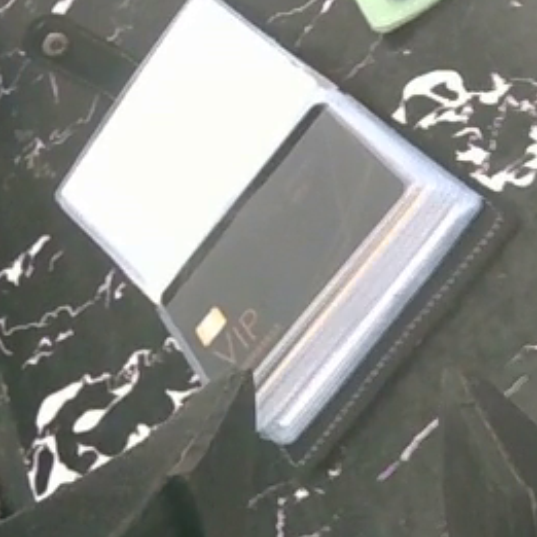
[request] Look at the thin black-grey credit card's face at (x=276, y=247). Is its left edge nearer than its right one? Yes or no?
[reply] no
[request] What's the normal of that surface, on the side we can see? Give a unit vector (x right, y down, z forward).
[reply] x=-0.60, y=-0.28, z=-0.75
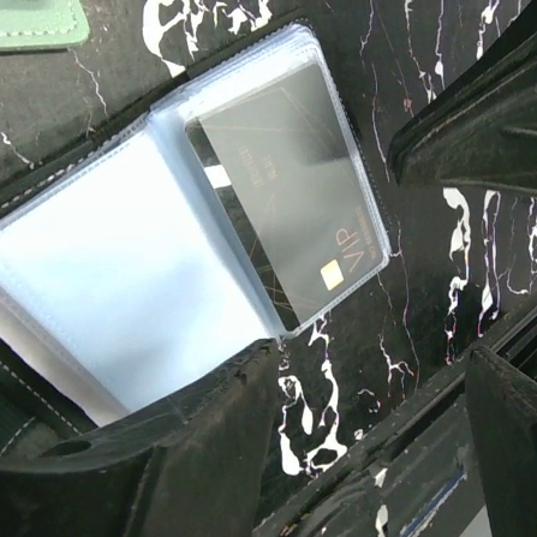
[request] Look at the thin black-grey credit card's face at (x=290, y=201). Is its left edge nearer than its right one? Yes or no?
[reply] yes
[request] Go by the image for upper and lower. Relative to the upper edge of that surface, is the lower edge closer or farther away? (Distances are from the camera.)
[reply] farther away
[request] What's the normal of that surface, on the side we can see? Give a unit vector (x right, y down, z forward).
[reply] x=0.53, y=0.22, z=-0.82
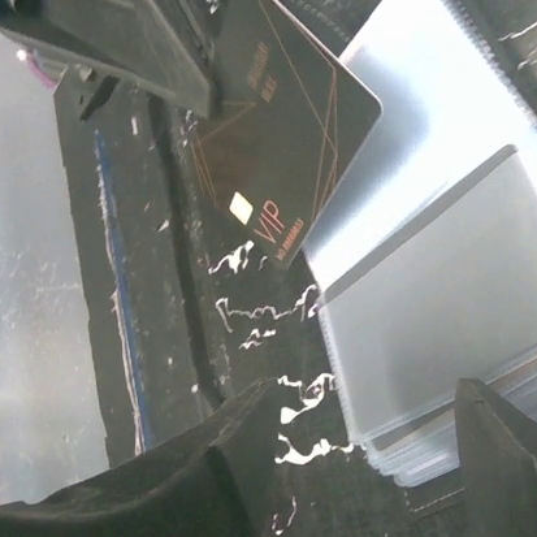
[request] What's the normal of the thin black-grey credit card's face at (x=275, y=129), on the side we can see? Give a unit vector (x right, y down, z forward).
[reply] x=-0.50, y=0.47, z=-0.72
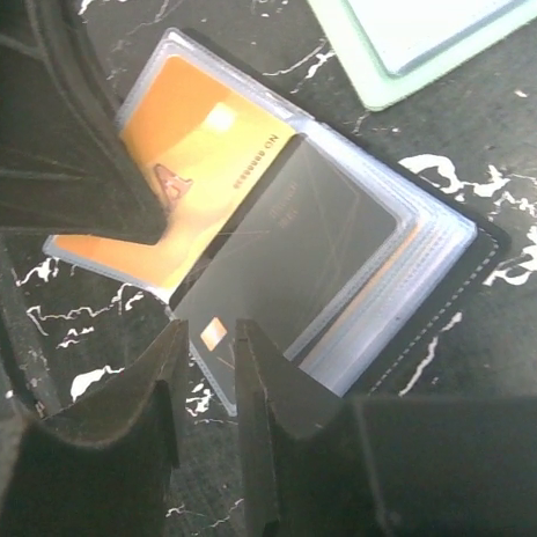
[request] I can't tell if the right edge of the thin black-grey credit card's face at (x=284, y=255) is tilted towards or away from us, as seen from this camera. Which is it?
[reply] towards us
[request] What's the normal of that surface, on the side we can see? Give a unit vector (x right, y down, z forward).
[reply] x=-0.53, y=-0.06, z=-0.84
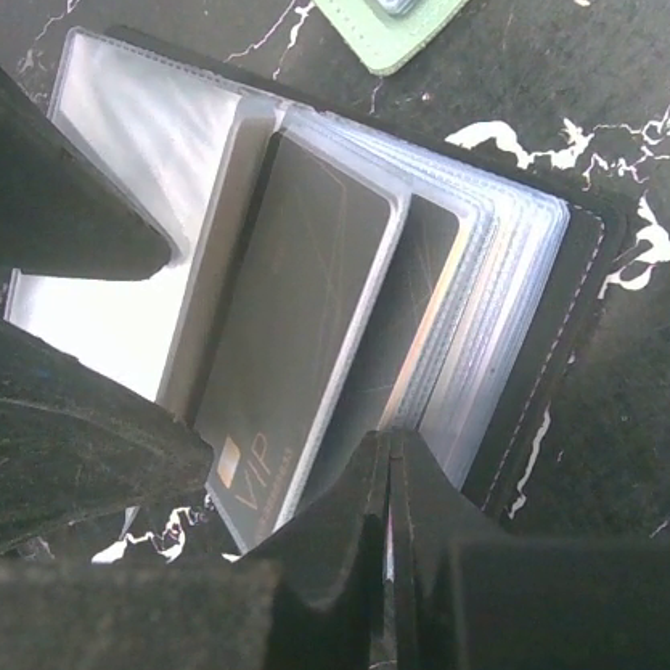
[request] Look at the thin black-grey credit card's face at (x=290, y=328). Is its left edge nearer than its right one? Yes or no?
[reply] no
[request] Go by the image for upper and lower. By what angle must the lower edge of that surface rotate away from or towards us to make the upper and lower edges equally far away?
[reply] turn it 6° away from us
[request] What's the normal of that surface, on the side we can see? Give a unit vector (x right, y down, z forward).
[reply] x=-0.78, y=-0.05, z=-0.62
